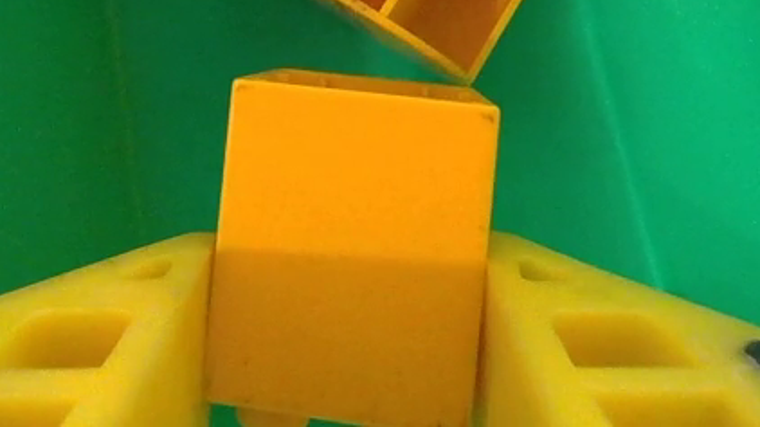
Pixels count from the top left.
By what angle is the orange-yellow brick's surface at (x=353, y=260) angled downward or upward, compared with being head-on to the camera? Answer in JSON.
{"direction": "down", "degrees": 15}
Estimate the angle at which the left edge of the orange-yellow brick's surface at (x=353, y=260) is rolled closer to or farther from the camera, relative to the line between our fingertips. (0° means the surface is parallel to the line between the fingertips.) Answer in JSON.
{"direction": "farther", "degrees": 4}
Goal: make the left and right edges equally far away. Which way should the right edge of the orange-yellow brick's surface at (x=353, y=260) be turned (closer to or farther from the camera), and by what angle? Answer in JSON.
{"turn": "farther", "degrees": 4}
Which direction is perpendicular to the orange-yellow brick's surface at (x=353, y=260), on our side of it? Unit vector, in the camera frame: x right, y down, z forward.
[-0.03, 0.20, -0.98]
